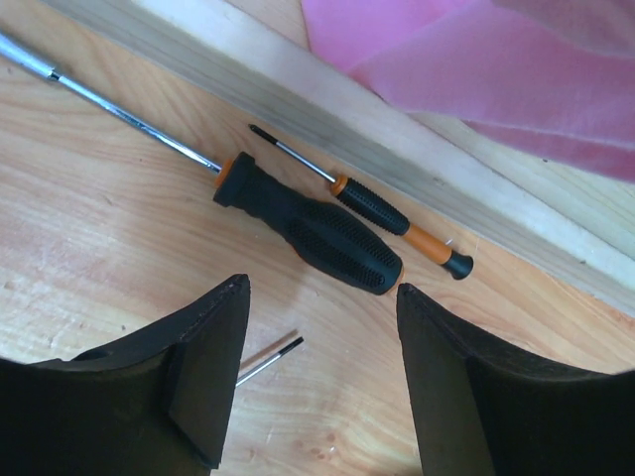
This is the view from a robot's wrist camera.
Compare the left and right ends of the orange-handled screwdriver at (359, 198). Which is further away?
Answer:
the right end
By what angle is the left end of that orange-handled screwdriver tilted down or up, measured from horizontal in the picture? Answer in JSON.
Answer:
{"direction": "up", "degrees": 34}
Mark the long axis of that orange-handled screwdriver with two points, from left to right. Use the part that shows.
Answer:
(250, 124) and (469, 272)
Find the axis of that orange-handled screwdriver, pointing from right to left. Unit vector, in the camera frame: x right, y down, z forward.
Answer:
x=-0.81, y=-0.49, z=-0.31
